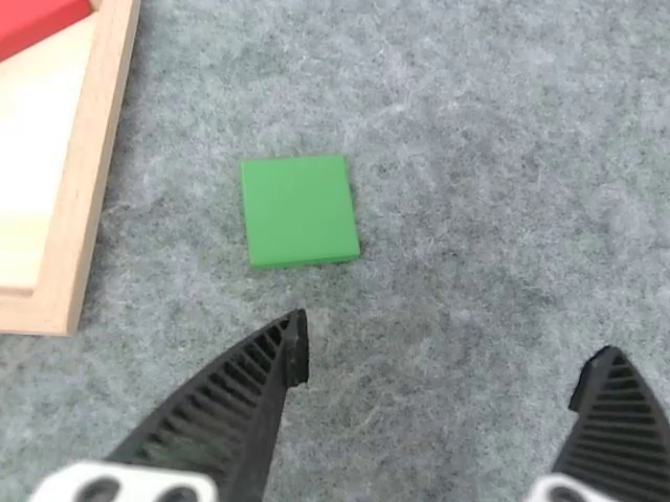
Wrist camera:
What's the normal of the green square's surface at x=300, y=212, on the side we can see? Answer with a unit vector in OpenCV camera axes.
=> x=0.15, y=-0.25, z=-0.96
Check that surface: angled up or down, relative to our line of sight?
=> Up.
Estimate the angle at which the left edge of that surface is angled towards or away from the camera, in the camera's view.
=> Towards by 5 deg.
